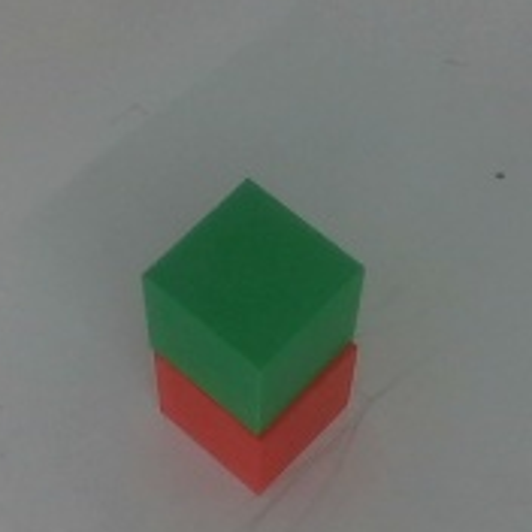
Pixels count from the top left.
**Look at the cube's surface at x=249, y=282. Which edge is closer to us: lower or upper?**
The lower edge

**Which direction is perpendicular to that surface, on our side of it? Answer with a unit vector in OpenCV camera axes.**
x=0.04, y=-0.47, z=-0.88

